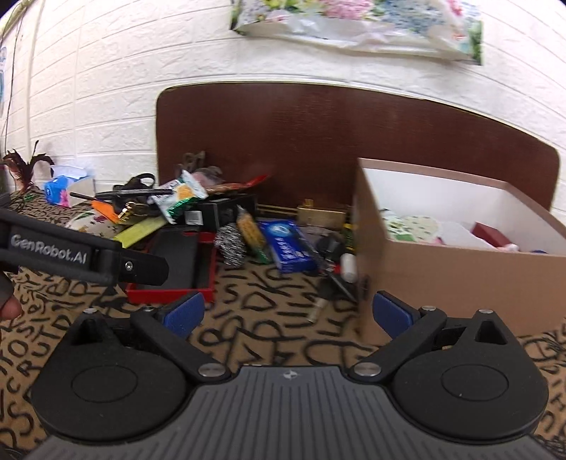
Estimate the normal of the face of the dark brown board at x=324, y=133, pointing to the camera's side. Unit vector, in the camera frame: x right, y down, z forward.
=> (-0.21, 0.39, -0.90)
